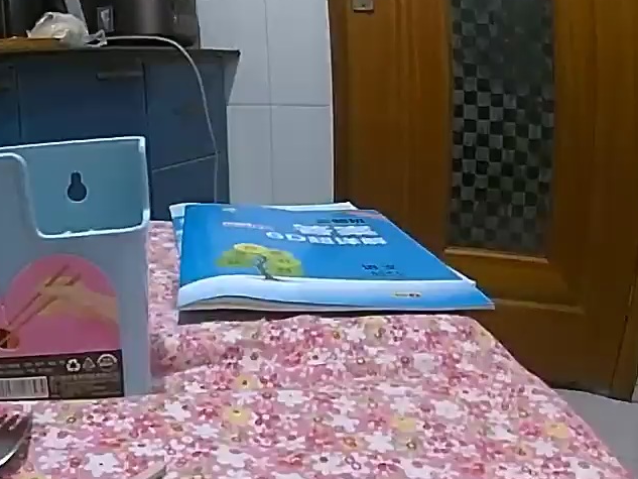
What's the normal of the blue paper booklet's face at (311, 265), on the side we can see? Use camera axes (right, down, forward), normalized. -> [0.09, -0.97, -0.23]
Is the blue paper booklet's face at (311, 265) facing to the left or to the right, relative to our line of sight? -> right
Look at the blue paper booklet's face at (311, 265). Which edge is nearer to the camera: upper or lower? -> lower
